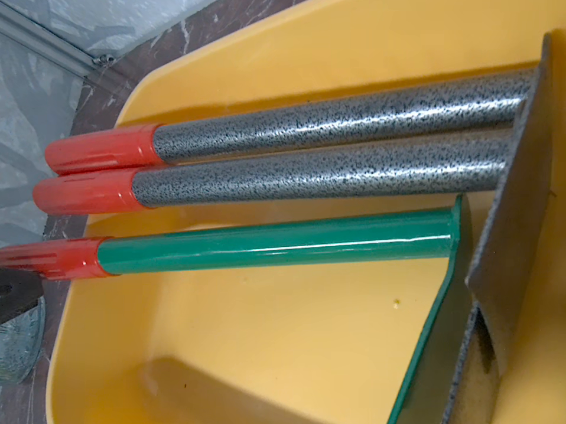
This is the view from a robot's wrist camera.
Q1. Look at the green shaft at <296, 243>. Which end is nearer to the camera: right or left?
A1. Right.

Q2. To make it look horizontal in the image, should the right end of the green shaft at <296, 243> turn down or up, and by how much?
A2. Turn it down by 4°.

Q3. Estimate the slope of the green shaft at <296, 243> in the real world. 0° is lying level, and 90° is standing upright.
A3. 11°.

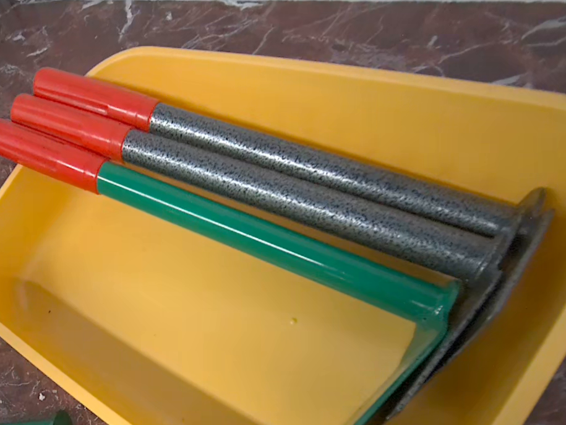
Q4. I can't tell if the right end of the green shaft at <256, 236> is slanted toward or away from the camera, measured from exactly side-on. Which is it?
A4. Toward.

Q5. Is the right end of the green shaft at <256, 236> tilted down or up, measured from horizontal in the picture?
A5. Down.

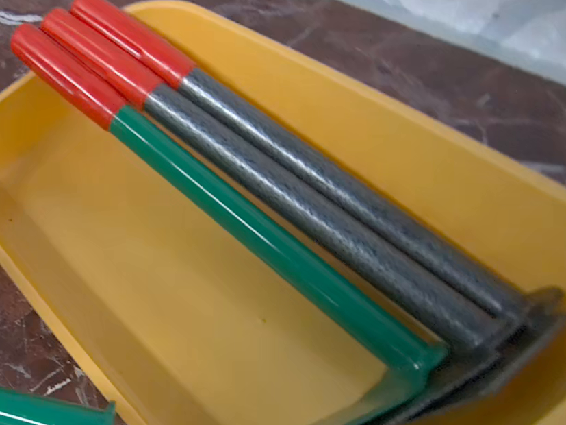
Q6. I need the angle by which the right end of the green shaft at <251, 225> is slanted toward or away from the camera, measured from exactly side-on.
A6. Toward by 1°.

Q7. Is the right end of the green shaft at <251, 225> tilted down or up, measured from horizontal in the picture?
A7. Down.

